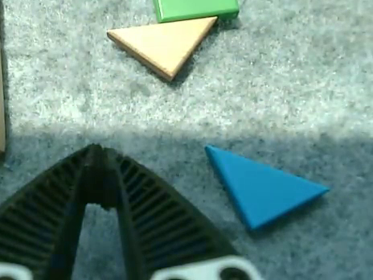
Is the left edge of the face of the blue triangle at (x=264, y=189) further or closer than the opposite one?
Closer.
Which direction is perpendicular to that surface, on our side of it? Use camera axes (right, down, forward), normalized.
x=0.14, y=-0.17, z=-0.97
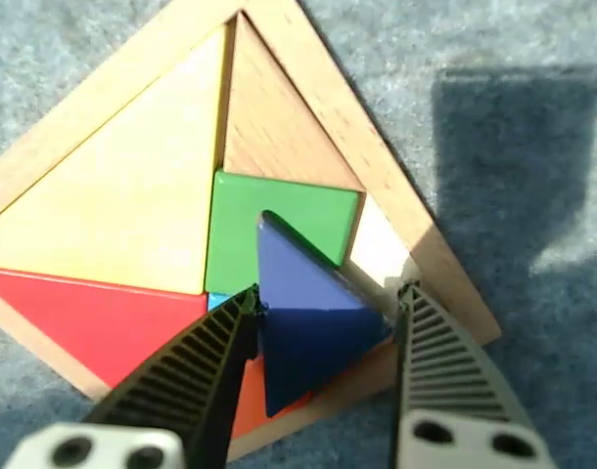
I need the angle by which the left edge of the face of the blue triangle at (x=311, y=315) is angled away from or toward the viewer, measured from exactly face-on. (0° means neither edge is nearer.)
Away from the viewer by 2°.
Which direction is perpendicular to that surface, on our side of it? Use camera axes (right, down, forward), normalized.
x=-0.05, y=0.39, z=-0.92
